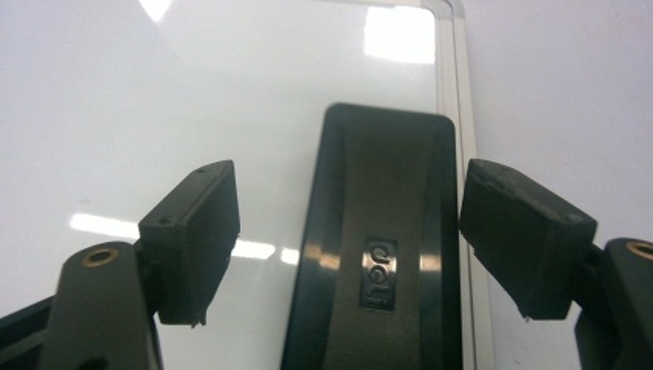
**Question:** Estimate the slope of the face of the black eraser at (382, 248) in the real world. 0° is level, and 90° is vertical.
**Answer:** 2 degrees

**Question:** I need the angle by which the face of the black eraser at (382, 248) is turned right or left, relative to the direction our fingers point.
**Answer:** left by 1 degree

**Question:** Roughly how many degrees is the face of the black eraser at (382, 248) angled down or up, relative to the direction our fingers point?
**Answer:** up by 44 degrees

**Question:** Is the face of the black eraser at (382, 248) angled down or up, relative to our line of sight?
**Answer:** up

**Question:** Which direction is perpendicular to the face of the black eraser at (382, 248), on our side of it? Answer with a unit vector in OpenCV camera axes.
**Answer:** [0.00, -0.45, -0.90]

